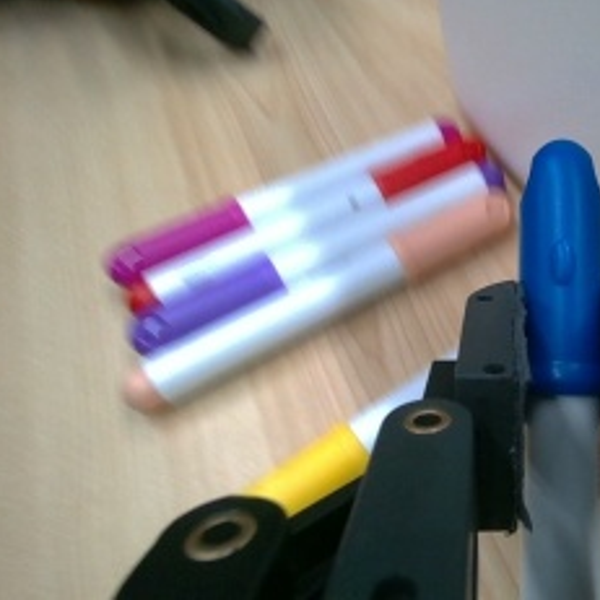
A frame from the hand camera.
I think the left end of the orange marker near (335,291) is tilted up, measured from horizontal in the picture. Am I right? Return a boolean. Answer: False
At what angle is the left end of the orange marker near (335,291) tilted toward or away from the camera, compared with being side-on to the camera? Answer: 4° toward the camera
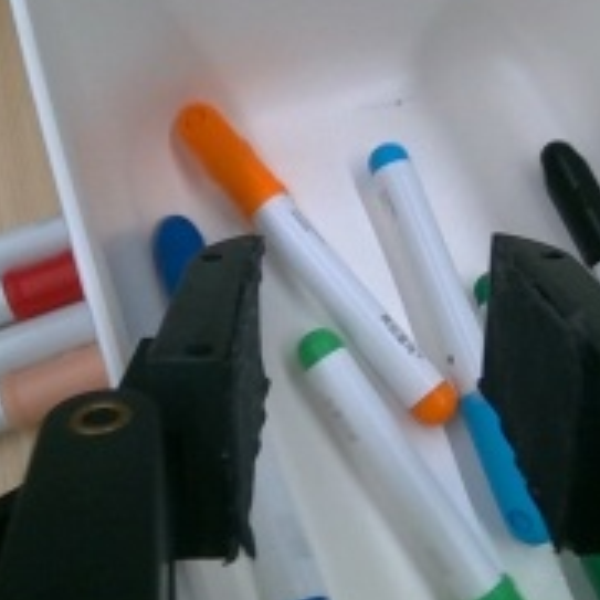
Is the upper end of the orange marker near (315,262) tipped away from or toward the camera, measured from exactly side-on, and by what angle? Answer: 8° away from the camera
